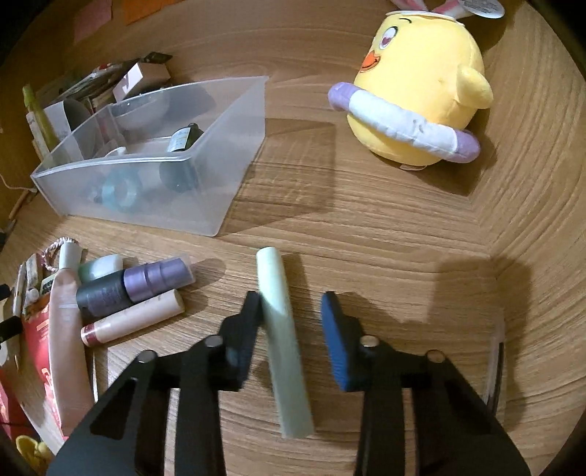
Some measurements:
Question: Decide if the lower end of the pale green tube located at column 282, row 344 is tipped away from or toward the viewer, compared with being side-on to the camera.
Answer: Toward.

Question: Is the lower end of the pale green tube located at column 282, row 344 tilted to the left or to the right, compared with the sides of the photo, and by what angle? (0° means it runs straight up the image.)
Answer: Right by 10 deg.

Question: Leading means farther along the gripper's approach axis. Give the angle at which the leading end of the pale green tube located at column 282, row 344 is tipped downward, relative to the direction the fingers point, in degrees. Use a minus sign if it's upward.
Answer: -42

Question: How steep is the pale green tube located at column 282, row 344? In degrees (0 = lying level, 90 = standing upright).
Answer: 2 deg.

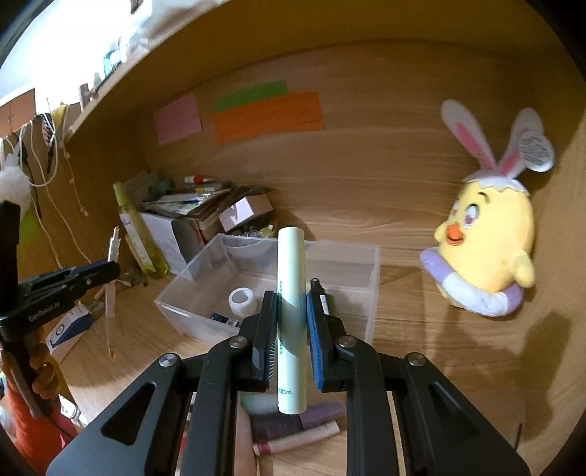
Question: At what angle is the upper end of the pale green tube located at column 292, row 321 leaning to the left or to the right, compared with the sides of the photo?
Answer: Left by 1 deg.

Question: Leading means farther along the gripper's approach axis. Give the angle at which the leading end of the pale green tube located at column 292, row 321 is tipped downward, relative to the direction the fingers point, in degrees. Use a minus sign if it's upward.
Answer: -51

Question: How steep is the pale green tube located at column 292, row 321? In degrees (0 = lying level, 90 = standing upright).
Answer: 32 deg.

